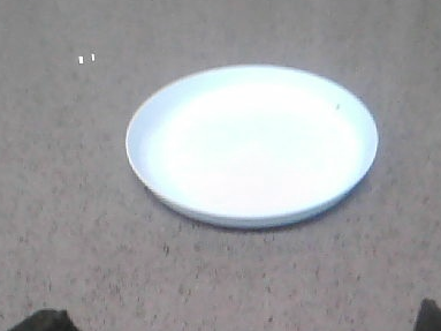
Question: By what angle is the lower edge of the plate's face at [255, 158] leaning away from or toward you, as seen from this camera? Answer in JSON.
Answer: {"direction": "toward", "degrees": 50}

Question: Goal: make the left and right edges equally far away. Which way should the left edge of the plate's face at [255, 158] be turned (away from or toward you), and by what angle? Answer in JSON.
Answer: {"turn": "toward", "degrees": 1}

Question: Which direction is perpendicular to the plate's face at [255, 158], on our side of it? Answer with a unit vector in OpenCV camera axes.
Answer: [-0.06, -0.76, -0.64]

